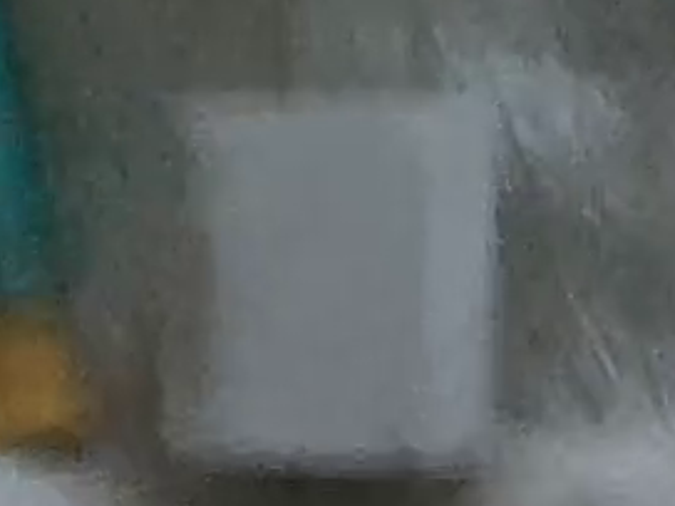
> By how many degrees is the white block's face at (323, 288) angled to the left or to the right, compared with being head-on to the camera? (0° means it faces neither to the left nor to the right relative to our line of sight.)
8° left
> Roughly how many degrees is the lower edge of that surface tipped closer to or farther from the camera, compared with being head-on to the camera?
1° farther
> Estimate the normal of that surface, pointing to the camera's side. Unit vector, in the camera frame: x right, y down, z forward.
[-0.13, 0.00, -0.99]
